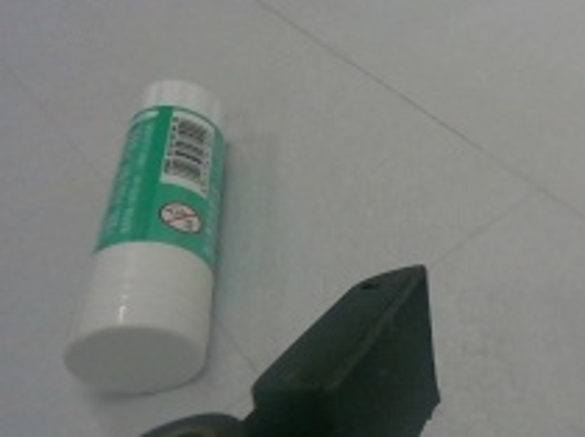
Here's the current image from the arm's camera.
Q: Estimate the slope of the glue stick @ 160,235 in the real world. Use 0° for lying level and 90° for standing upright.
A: 1°
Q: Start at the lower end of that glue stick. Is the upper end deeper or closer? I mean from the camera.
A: Deeper
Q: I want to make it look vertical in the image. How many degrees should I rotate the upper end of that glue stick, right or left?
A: Turn it left by 10°
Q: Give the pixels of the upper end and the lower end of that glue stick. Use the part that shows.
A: 186,81 and 133,393
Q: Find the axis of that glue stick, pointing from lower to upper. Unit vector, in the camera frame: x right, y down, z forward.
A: x=0.01, y=-0.70, z=0.71
